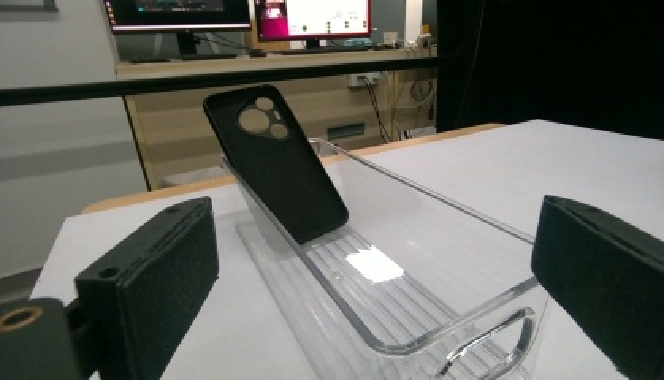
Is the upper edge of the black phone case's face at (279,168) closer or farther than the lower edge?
Farther.
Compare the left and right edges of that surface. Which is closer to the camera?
The left edge.
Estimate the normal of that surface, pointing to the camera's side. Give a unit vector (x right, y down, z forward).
(0.29, -0.43, -0.86)
